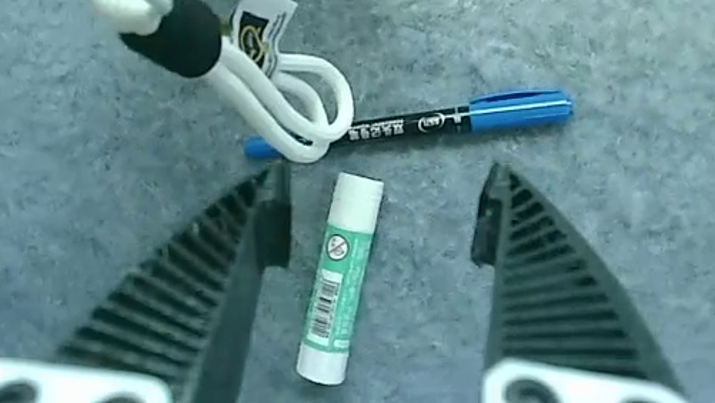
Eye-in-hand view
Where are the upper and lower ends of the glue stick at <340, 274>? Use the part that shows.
<362, 176> and <317, 383>

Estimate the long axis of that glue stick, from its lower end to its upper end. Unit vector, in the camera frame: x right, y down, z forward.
(0.22, -0.97, -0.05)

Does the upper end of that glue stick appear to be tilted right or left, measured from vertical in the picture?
right

